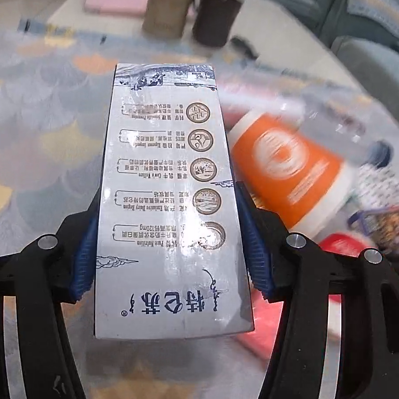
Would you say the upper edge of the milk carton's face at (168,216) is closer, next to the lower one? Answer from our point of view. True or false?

false

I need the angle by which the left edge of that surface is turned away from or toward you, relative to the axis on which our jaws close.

toward me by 4 deg

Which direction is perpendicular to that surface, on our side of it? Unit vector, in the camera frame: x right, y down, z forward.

(0.16, -0.36, -0.92)

